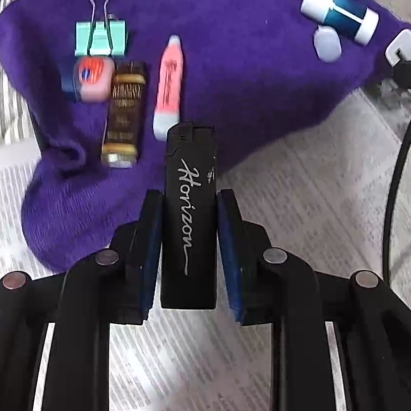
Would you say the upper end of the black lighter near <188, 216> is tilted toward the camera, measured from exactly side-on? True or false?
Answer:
false
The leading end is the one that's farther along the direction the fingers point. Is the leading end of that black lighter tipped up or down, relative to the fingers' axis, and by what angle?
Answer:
up by 47°
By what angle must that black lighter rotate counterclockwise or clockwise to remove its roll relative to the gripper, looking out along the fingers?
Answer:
0°
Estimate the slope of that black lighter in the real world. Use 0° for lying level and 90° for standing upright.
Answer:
6°
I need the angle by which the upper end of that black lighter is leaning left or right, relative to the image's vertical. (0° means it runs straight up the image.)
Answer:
0°
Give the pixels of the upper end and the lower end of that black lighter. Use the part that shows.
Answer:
<188, 122> and <188, 309>
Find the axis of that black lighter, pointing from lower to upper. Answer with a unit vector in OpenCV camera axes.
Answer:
[-0.02, -0.98, 0.21]
